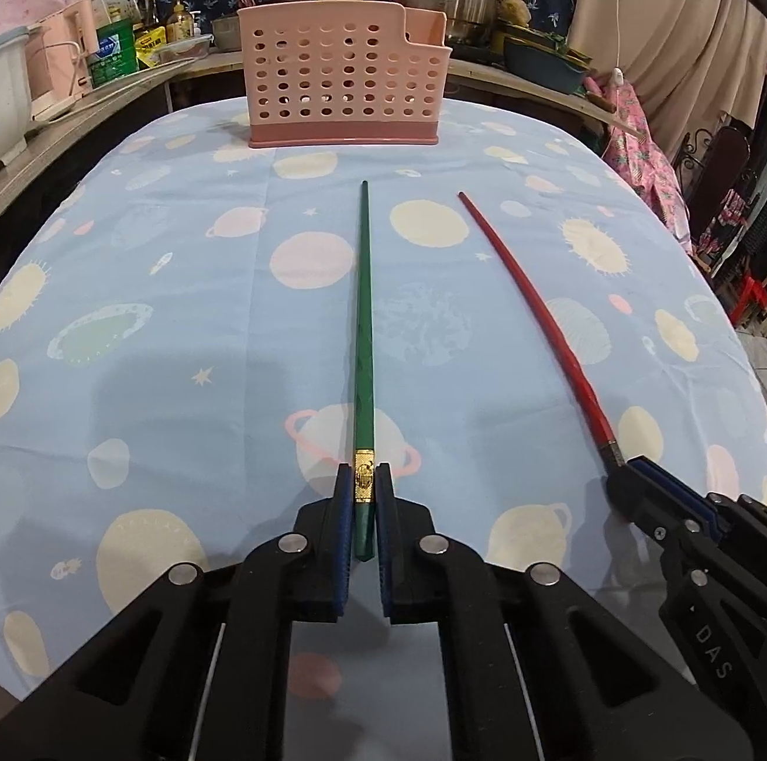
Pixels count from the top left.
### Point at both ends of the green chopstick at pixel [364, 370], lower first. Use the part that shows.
[364, 560] and [364, 181]

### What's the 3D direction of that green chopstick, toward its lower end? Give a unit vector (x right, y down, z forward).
x=0.03, y=0.86, z=-0.51

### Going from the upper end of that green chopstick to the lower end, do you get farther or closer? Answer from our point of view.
closer

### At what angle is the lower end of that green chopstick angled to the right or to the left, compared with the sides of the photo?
0°

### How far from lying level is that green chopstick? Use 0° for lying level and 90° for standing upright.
1°

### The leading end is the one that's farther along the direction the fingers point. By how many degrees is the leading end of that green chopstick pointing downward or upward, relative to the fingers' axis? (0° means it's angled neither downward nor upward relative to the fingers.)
44° up

